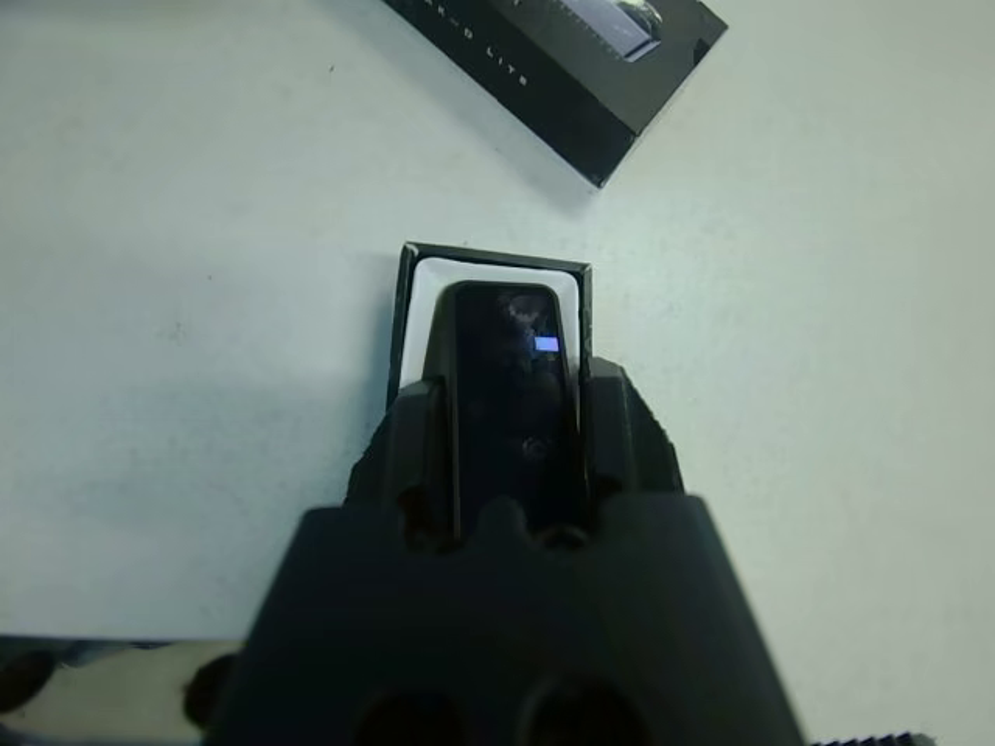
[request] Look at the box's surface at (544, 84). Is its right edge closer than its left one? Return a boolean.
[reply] True
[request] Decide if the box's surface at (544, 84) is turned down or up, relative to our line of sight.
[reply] Down
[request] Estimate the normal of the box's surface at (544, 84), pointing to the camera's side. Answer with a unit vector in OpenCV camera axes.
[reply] [-0.59, 0.74, -0.32]
